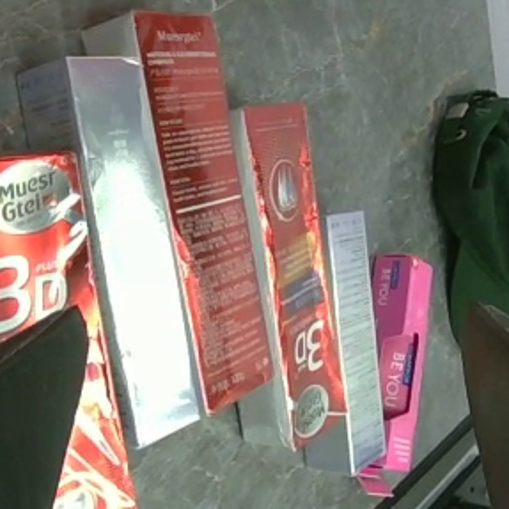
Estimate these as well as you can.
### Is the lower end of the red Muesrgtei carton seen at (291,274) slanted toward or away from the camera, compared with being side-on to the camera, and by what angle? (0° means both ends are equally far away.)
Away by 11 degrees.

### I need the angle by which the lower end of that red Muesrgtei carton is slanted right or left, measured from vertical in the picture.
Right by 6 degrees.

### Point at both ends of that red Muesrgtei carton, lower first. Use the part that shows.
(308,448) and (274,104)

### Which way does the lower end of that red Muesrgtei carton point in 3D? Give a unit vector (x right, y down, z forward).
(0.11, 0.98, 0.14)

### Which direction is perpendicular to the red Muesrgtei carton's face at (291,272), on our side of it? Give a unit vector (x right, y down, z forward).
(0.79, -0.01, -0.62)

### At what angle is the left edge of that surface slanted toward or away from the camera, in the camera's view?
Toward by 55 degrees.

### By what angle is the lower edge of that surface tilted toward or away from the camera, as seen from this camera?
Away by 1 degree.

